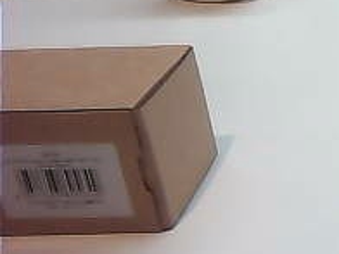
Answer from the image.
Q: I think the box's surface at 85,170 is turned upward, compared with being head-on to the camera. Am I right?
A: No.
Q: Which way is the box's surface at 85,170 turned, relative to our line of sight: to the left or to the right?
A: Left.
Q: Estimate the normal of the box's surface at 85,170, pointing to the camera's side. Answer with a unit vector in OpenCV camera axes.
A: x=-0.38, y=0.50, z=-0.78
